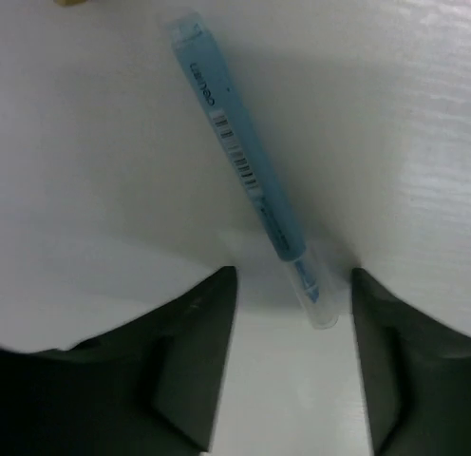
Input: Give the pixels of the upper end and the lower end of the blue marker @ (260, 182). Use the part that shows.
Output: (181, 16) and (329, 327)
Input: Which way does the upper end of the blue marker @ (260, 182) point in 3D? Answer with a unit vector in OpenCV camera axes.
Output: [-0.43, -0.76, -0.49]
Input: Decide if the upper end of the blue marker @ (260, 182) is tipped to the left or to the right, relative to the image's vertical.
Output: Left
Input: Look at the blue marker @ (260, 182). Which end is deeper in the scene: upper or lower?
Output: Lower
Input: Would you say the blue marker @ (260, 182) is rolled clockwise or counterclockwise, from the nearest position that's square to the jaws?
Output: CCW
